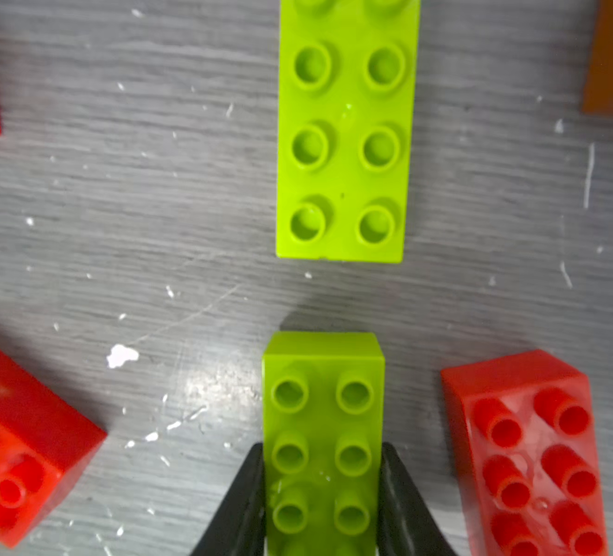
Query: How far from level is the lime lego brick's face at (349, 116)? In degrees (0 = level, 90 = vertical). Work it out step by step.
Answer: Normal (right, down, forward): (-0.08, 0.13, -0.99)
Up: (-0.13, 0.13, -0.98)
Result: 3°
